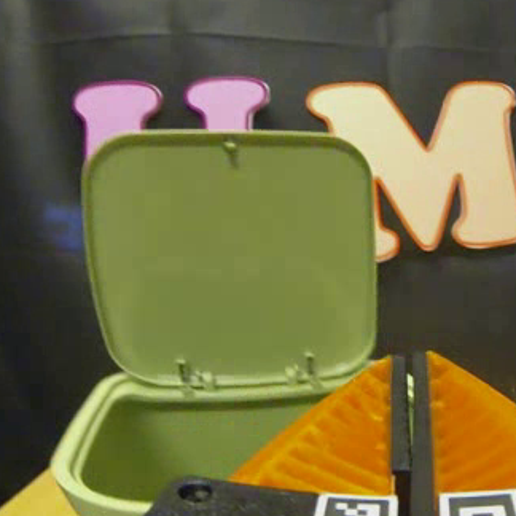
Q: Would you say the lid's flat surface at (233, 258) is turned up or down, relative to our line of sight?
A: down
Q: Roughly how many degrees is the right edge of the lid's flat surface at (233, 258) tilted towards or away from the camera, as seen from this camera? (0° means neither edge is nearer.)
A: away from the camera by 7°
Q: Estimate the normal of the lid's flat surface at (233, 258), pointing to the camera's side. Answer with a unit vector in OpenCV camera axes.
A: (0.17, 0.16, -0.97)
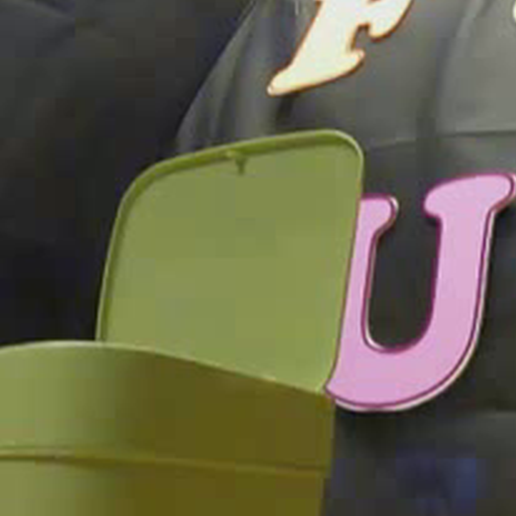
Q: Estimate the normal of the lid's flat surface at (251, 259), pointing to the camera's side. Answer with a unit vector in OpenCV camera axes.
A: (-0.54, -0.25, -0.80)
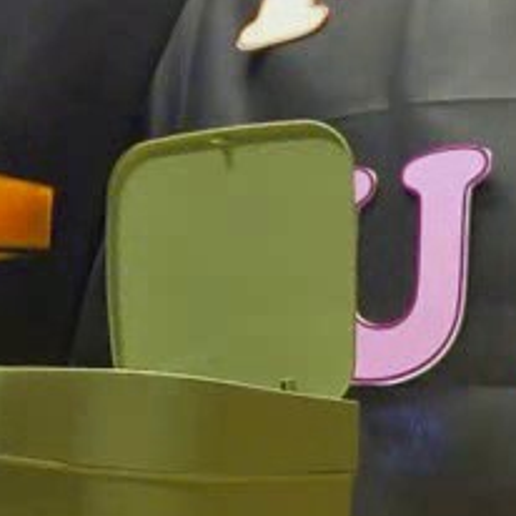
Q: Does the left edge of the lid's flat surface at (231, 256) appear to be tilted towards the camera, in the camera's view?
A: no
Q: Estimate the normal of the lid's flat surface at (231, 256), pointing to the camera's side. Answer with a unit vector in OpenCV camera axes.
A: (-0.46, -0.17, -0.87)
